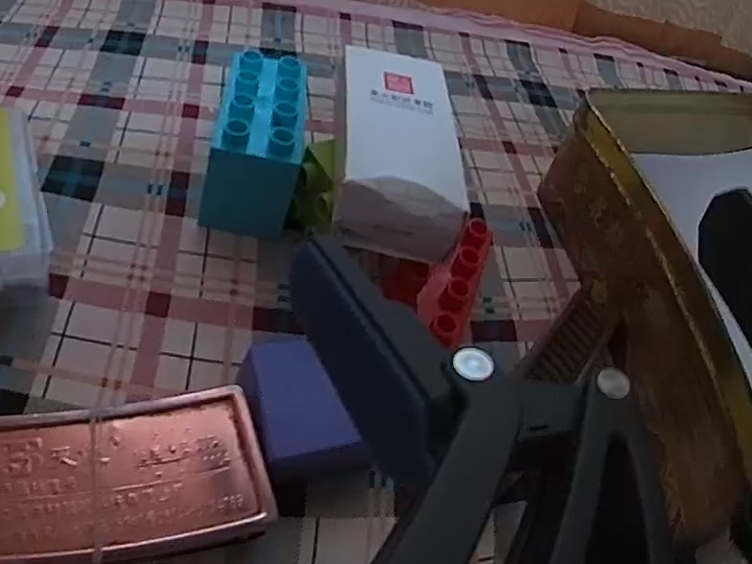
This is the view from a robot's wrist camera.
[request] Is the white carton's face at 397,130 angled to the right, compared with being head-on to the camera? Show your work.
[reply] Normal (right, down, forward): (0.34, -0.58, -0.74)
Result: Yep.
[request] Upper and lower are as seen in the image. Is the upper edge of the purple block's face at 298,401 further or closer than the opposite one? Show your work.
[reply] Normal (right, down, forward): (0.32, -0.59, -0.74)
Result: Further.
